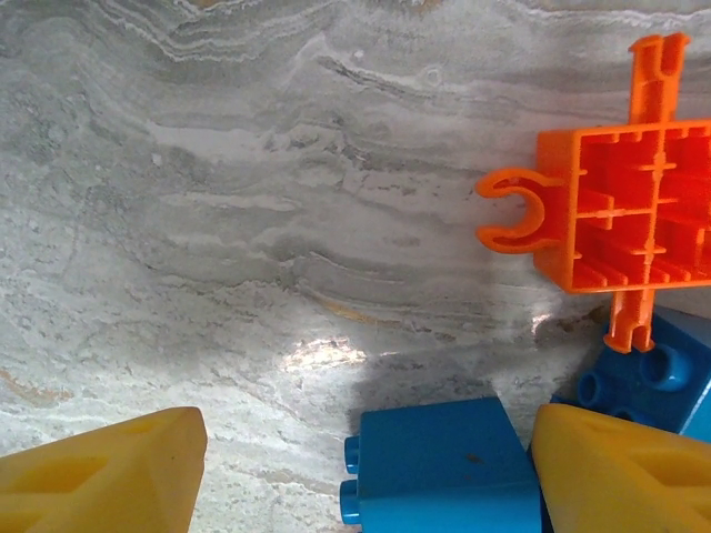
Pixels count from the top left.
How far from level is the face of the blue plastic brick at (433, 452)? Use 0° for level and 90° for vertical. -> 88°
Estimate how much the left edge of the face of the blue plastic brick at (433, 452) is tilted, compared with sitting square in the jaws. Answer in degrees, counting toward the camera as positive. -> -8
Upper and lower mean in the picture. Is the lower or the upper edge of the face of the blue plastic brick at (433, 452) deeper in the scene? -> The upper edge
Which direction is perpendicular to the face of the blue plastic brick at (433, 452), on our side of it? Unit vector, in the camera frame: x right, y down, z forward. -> [-0.14, -0.96, -0.24]
